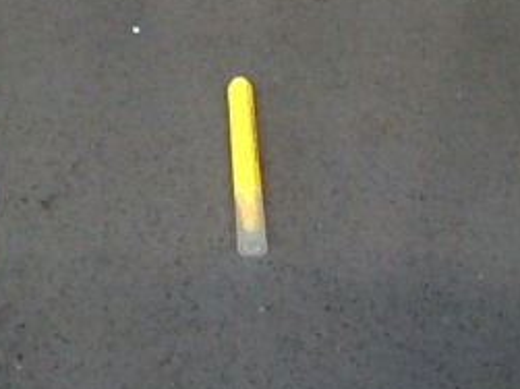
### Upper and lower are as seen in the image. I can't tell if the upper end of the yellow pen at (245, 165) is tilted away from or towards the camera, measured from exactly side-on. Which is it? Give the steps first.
Ends: upper (238, 77); lower (253, 256)
Axis, lower to upper (right, down, forward): (-0.07, -0.75, 0.66)
Result: away

